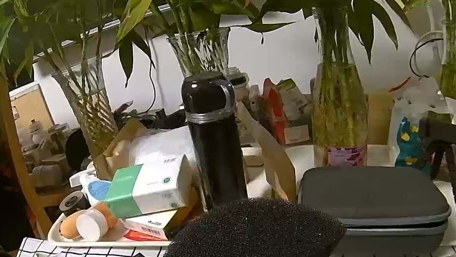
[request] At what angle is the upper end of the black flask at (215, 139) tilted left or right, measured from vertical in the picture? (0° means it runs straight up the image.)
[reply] 11° left.
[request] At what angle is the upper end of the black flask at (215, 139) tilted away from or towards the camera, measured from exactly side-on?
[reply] 26° towards.
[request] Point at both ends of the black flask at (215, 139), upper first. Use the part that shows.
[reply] (202, 72) and (228, 206)
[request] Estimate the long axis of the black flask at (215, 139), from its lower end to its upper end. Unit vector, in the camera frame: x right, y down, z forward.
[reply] x=-0.15, y=-0.91, z=-0.39
